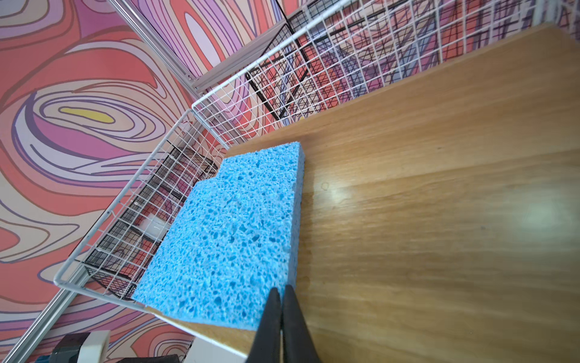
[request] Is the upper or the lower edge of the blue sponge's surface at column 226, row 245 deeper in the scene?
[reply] Upper.
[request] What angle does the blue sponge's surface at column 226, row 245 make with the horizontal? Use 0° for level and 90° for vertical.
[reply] 3°.
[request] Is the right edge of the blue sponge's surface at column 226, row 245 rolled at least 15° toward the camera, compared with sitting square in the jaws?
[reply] Yes.
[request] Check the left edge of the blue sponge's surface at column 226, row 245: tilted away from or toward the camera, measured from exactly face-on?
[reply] Away.
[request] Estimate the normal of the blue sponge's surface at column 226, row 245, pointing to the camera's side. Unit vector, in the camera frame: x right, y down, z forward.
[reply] x=-0.47, y=-0.59, z=-0.66
